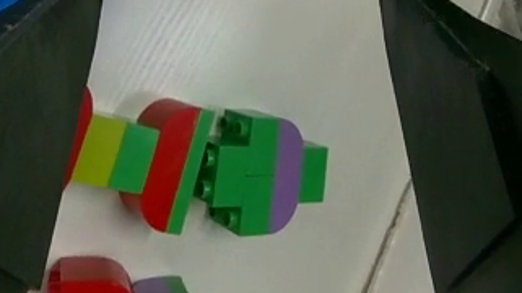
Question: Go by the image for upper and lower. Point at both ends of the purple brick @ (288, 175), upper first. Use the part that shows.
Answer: (293, 120) and (281, 233)

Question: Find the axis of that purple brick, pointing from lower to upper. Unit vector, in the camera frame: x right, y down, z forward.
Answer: x=0.12, y=-0.98, z=-0.13

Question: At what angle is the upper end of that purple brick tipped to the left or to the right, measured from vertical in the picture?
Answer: 6° to the right

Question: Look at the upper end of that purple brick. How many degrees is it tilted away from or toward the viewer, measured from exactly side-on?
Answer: 10° toward the viewer

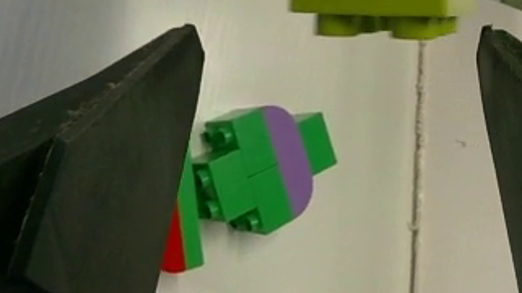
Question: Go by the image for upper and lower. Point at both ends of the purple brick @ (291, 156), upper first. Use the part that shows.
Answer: (275, 102) and (307, 211)

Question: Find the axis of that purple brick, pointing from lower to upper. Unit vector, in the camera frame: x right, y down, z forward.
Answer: x=-0.30, y=-0.94, z=-0.15

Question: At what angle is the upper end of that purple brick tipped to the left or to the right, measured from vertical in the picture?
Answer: 16° to the left

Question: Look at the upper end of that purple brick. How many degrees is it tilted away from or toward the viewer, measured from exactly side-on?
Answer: 10° toward the viewer

